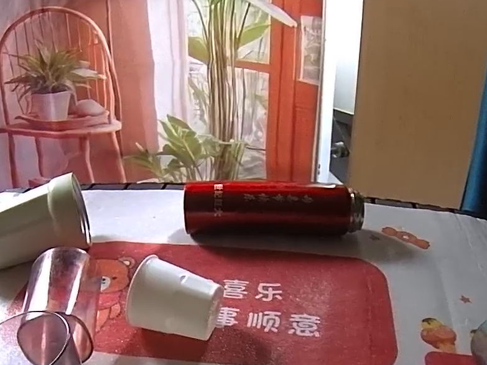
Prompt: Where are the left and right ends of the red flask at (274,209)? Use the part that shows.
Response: (183,212) and (364,211)

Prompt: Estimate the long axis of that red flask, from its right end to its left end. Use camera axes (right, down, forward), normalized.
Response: (-1.00, 0.02, 0.01)

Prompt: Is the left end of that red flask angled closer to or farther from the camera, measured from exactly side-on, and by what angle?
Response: Closer to the camera by 3 degrees.

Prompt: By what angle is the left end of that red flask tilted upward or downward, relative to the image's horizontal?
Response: 0 degrees.

